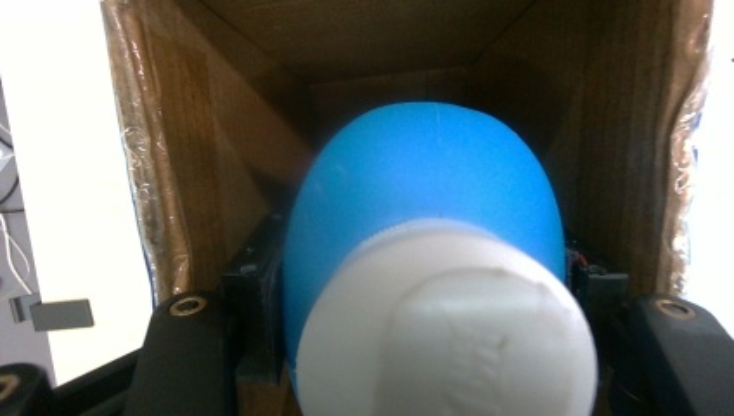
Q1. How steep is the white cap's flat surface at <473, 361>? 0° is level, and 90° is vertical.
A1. 7 degrees

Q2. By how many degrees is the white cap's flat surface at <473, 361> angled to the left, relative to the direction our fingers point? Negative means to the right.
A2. 1

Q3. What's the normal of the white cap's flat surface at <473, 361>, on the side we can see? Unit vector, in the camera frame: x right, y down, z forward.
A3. [-0.02, 0.04, -1.00]

